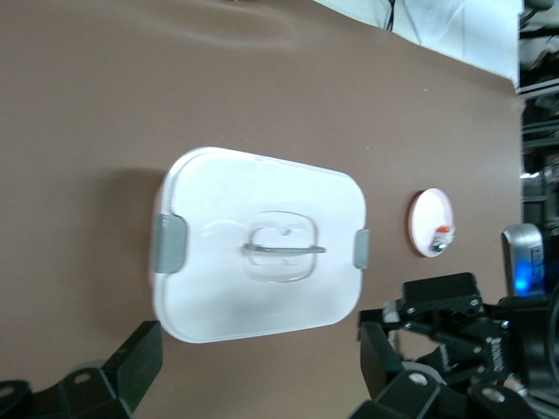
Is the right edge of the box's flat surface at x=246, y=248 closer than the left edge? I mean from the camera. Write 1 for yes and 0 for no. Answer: 0
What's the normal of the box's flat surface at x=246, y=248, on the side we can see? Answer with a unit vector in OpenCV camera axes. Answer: [0.56, 0.01, -0.83]
